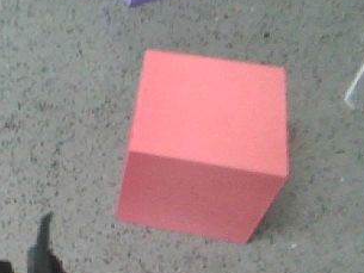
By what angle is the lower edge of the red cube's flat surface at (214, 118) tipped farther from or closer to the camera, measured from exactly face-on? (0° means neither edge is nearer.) 40° closer
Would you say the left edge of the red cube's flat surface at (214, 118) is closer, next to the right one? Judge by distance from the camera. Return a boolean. true
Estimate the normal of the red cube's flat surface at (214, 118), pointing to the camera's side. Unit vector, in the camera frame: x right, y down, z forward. (0.18, -0.60, -0.78)
